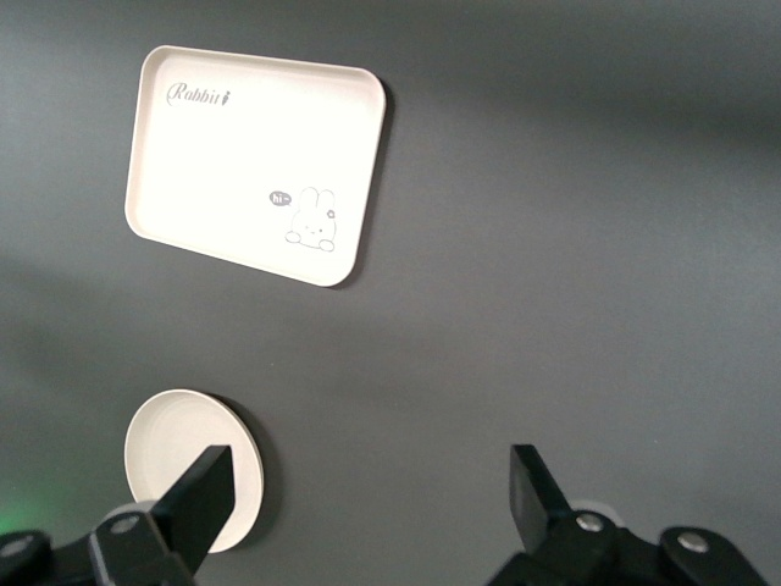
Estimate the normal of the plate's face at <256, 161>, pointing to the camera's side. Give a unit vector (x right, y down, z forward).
x=-0.31, y=0.09, z=-0.95

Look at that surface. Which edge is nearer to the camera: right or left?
Right.

